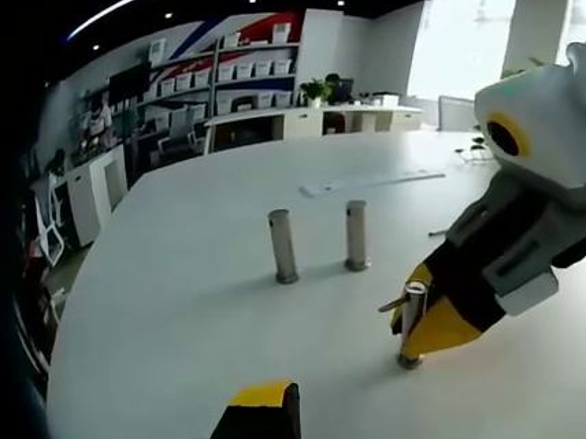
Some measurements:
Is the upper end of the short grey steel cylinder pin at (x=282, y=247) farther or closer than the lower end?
Closer
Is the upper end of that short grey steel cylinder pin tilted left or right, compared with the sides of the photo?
Left
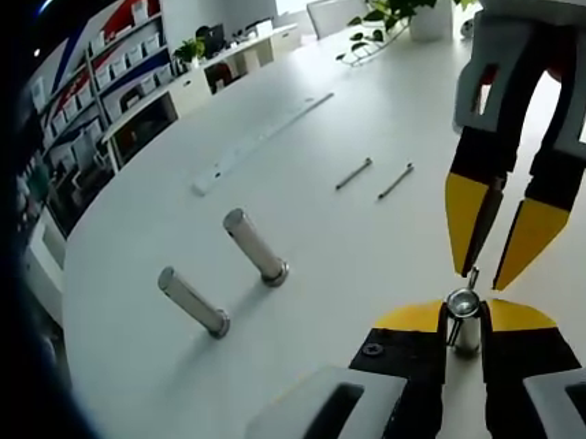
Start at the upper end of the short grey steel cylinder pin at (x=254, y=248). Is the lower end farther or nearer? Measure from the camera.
Farther
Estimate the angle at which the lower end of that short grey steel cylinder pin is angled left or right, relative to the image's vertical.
Right by 39 degrees
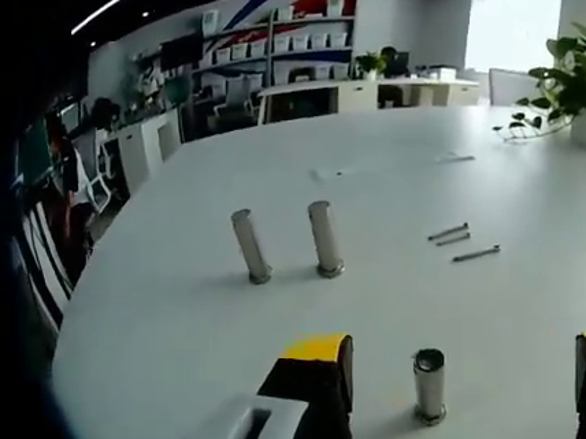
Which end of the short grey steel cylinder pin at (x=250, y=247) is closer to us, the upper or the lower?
Upper
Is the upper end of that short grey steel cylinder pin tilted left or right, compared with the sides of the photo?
Left
